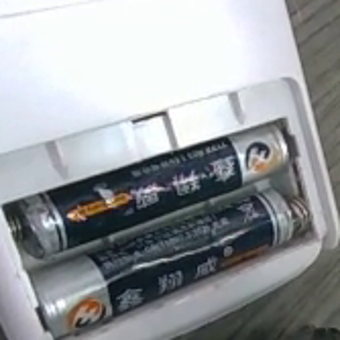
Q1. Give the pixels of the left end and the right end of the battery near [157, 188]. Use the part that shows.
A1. [13, 237] and [288, 144]

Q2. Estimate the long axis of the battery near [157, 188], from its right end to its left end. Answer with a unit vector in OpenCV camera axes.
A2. x=-0.88, y=0.31, z=-0.36

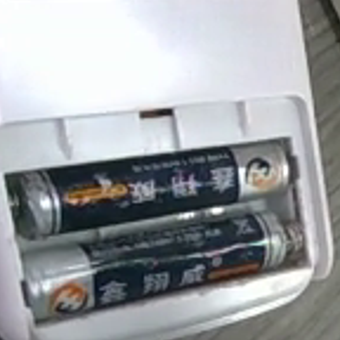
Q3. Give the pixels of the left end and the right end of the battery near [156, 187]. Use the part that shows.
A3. [11, 211] and [290, 164]

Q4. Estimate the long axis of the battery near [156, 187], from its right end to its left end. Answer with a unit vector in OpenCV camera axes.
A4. x=-0.89, y=0.16, z=-0.42

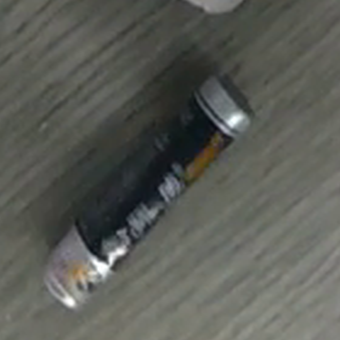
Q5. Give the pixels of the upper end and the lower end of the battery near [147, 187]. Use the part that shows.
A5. [237, 89] and [50, 293]

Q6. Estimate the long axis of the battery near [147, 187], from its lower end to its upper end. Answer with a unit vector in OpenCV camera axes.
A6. x=0.64, y=-0.65, z=-0.42

